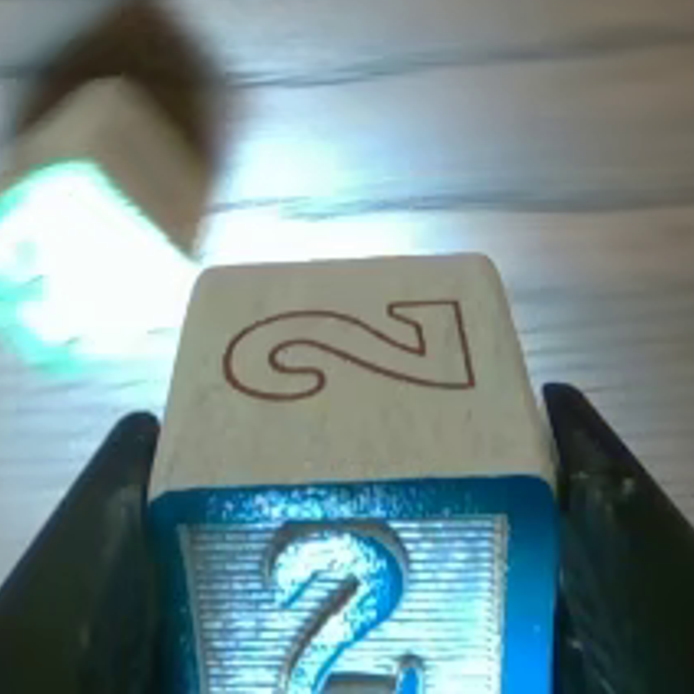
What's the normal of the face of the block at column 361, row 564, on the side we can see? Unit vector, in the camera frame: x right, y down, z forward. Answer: [0.03, 0.50, -0.87]
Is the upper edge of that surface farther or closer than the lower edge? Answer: Closer.
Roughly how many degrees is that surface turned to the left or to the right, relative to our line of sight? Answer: To the right by 3°.
